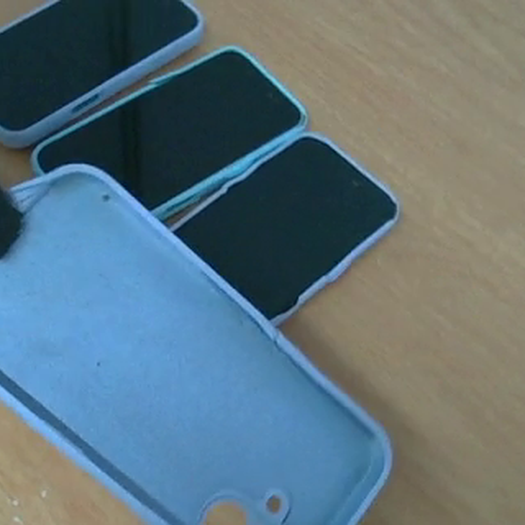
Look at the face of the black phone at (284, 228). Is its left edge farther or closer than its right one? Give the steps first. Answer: Normal (right, down, forward): (0.19, -0.52, -0.83)
Result: Closer
